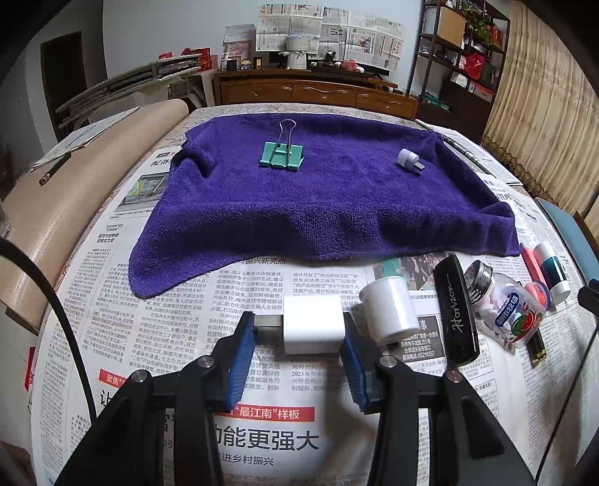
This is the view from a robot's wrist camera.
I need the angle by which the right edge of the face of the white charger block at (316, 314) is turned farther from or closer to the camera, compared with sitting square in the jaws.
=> 1° closer
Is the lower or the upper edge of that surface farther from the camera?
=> Upper
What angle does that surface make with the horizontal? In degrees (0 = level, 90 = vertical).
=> 3°
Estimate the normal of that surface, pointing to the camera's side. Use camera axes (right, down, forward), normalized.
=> (0.02, -0.69, -0.72)
